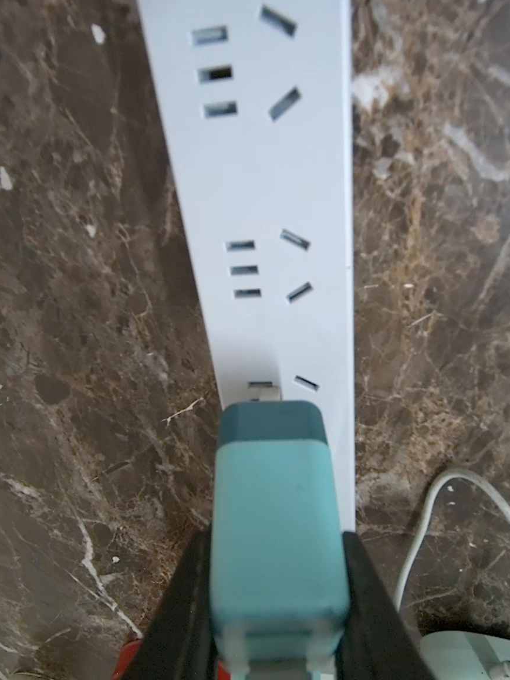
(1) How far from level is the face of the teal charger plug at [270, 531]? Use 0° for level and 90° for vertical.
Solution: 76°.
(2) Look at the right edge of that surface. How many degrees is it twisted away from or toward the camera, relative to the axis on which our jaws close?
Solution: 1° toward.
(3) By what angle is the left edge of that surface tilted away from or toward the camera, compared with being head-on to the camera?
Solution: 2° away.
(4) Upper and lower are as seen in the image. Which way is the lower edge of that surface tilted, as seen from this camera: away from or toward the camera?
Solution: Toward.
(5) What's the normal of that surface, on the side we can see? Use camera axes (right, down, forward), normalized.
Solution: [-0.05, -0.70, -0.71]
